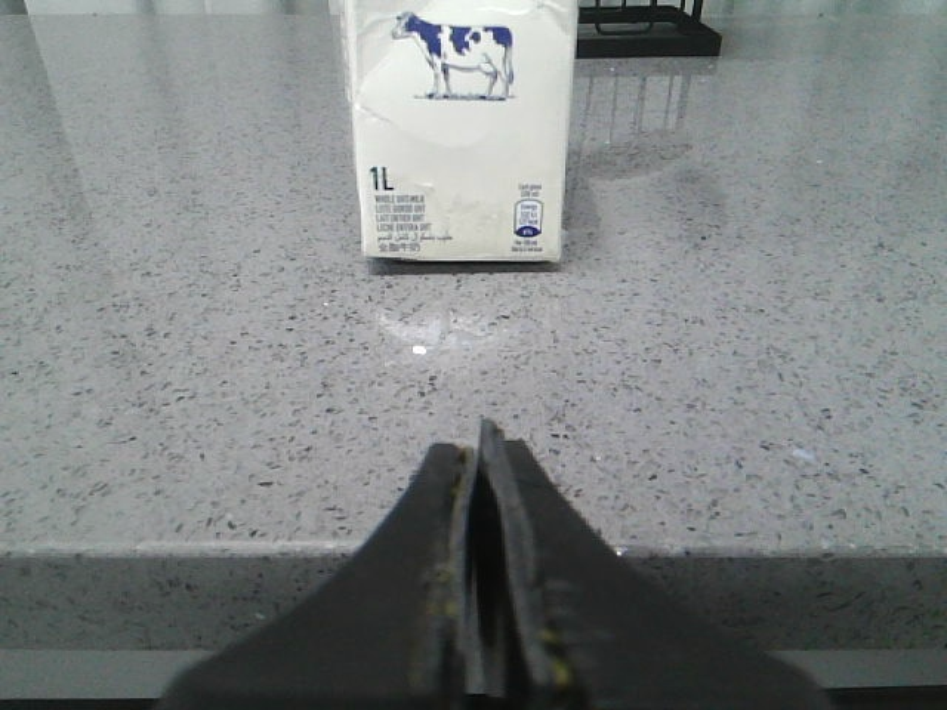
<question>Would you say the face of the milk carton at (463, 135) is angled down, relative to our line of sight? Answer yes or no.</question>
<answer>Yes.</answer>
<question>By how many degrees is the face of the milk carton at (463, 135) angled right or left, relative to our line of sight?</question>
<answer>Right by 1°.</answer>
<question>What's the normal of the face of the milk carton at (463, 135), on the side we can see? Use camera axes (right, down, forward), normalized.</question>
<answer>(0.03, 0.52, -0.85)</answer>
